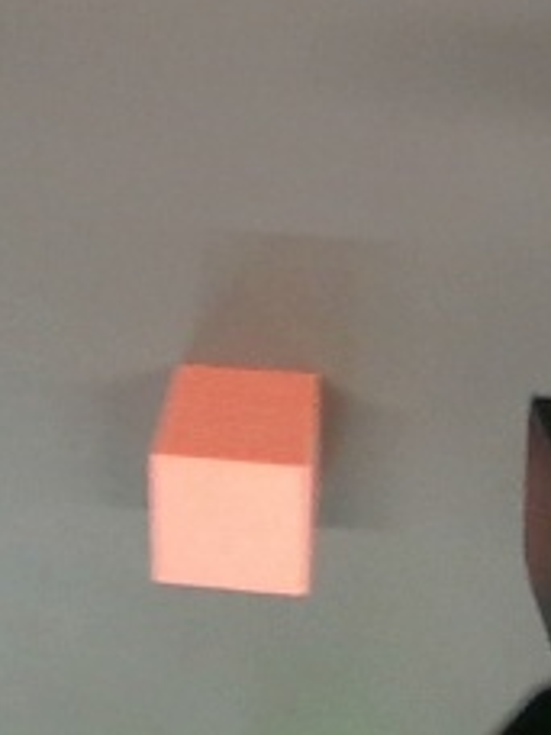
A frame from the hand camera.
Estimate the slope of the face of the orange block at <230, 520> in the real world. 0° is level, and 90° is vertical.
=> 3 deg
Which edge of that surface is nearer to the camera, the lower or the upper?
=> the upper edge
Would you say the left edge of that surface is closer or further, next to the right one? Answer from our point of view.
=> further
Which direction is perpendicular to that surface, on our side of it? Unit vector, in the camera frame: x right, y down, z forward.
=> [-0.11, 0.56, -0.82]
